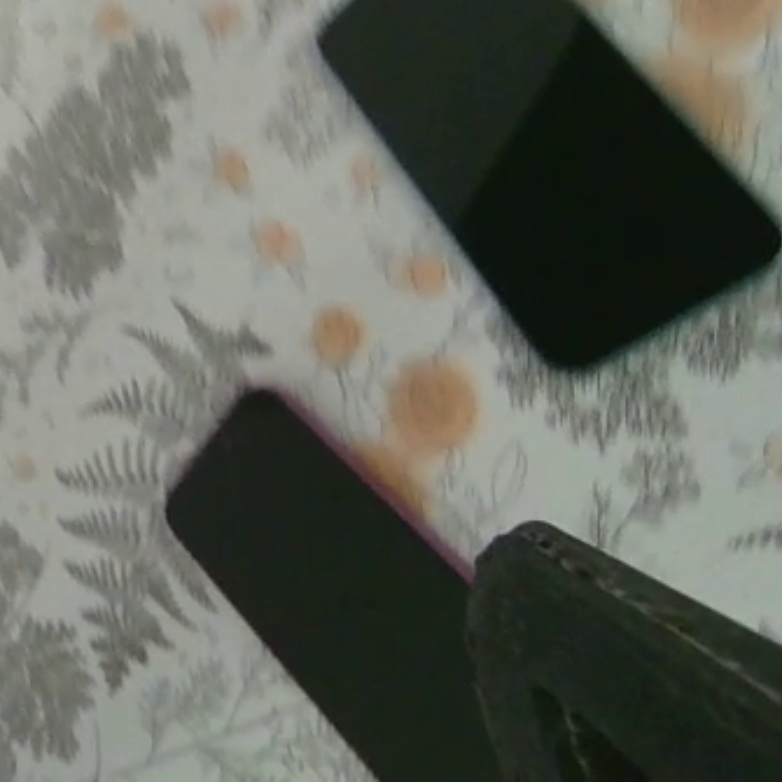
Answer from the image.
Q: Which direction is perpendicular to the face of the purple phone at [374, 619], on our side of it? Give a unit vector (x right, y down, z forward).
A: x=-0.35, y=0.02, z=-0.94
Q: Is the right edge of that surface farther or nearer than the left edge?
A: nearer
